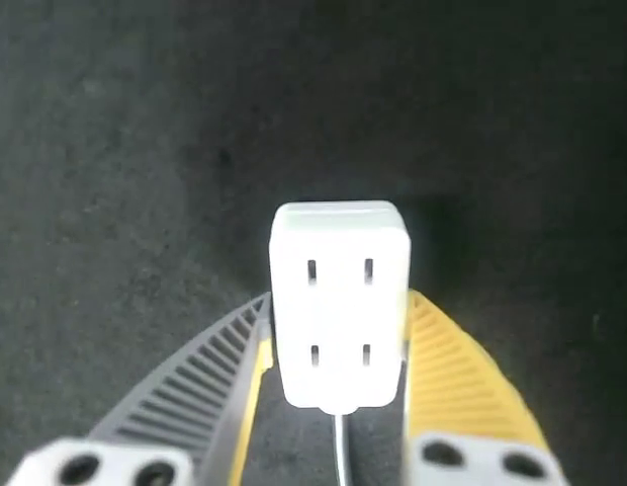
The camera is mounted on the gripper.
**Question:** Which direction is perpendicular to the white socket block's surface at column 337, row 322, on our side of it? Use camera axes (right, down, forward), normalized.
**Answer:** (0.00, 0.44, -0.90)

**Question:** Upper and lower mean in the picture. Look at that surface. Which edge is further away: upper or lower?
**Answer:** The lower edge.

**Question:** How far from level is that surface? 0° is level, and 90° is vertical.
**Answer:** 5 degrees.

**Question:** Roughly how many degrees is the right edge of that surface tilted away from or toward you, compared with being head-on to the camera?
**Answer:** 3 degrees away from me.

